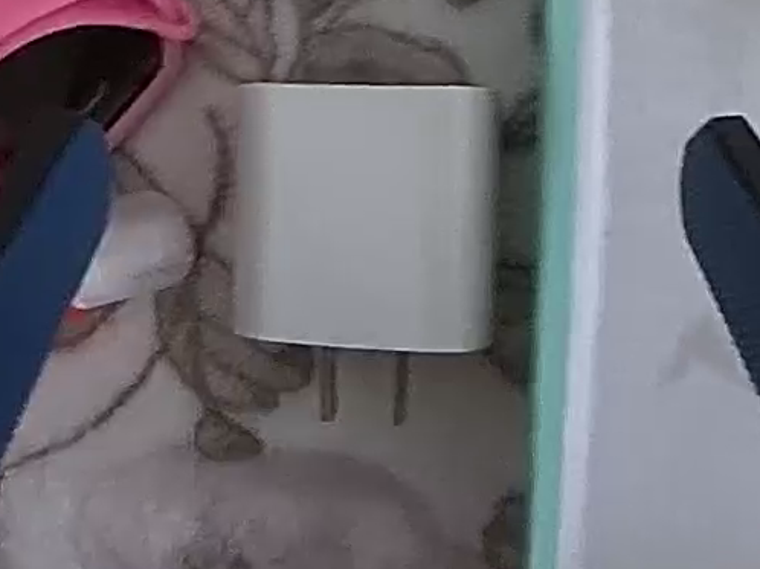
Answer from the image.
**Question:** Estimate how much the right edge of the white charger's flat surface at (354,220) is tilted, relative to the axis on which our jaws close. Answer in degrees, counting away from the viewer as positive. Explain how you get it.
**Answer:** Normal (right, down, forward): (-0.16, 0.11, -0.98)
Line between the fingertips: (1.00, 0.00, 0.00)
Result: -9

